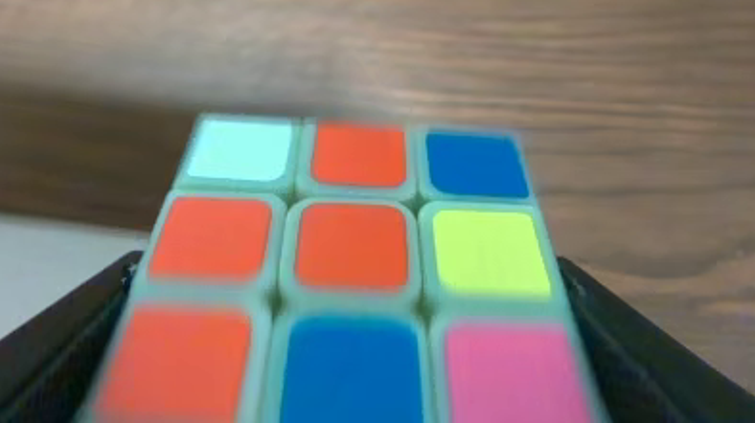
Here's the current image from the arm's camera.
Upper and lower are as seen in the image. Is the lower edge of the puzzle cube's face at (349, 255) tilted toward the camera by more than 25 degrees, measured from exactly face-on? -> yes
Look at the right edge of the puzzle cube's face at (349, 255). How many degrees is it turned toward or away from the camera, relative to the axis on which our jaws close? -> away by 3 degrees
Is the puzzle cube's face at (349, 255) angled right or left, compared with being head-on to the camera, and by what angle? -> right by 4 degrees
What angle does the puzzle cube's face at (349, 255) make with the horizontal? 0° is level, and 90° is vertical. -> 63 degrees
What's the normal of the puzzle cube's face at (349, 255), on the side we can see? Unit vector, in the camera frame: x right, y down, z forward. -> [0.08, -0.68, -0.73]
